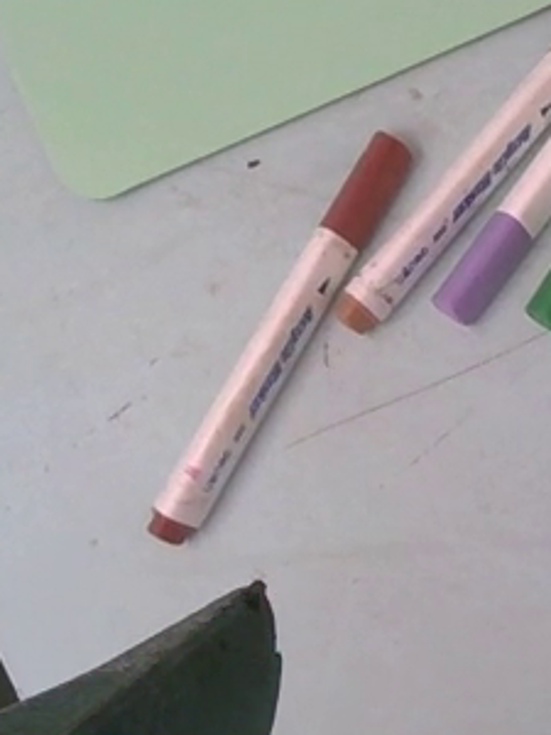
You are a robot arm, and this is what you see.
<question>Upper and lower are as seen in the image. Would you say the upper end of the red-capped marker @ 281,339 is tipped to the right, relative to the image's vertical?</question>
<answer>yes</answer>
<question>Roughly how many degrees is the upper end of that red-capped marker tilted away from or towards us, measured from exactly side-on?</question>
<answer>away from us by 2 deg</answer>
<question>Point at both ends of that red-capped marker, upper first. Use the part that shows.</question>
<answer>400,140 and 163,540</answer>
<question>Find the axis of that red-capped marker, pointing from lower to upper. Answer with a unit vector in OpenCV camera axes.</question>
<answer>[0.50, -0.86, 0.01]</answer>
